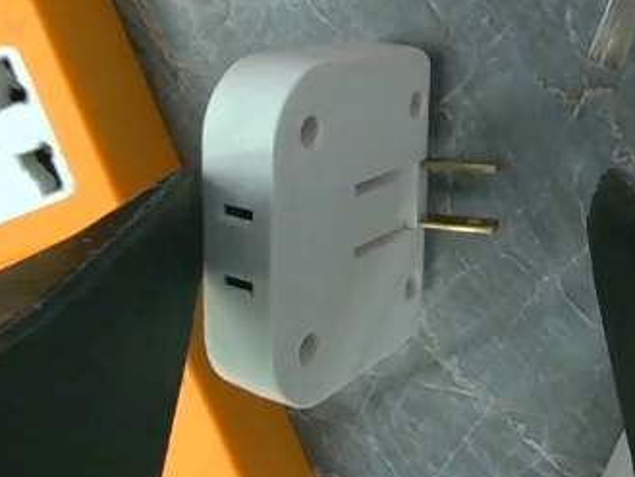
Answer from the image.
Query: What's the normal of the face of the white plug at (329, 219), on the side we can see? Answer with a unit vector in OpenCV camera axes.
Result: x=0.85, y=0.16, z=-0.50
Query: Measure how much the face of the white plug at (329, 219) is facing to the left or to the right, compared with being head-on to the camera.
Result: to the right by 60°
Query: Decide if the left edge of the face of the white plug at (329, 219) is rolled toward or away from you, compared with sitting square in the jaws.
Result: toward me
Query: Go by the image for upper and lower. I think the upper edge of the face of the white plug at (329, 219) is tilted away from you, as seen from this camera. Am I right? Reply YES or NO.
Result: NO
